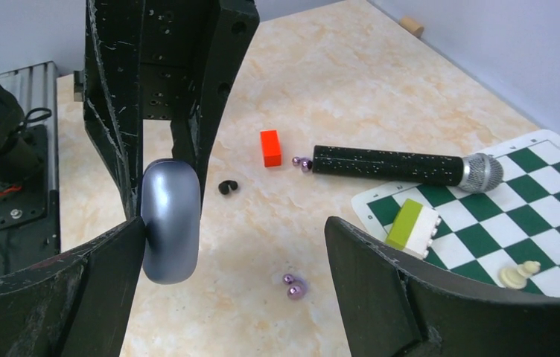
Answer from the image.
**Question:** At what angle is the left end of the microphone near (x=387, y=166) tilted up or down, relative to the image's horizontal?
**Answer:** 6 deg up

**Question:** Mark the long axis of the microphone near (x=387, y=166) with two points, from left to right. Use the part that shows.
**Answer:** (x=295, y=157) and (x=502, y=177)

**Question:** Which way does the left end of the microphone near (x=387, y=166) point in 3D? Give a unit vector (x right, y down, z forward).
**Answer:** (-0.99, -0.11, 0.11)

